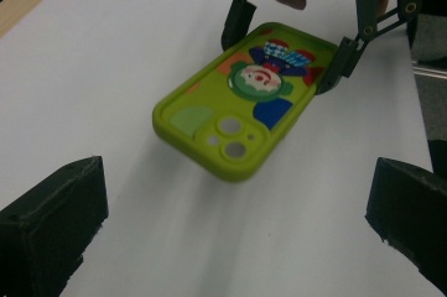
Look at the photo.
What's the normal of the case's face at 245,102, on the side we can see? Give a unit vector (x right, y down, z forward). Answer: x=0.04, y=-0.58, z=-0.82
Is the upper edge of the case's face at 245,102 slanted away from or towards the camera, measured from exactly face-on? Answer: Away
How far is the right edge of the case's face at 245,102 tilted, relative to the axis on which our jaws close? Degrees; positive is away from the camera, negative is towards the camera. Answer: 1
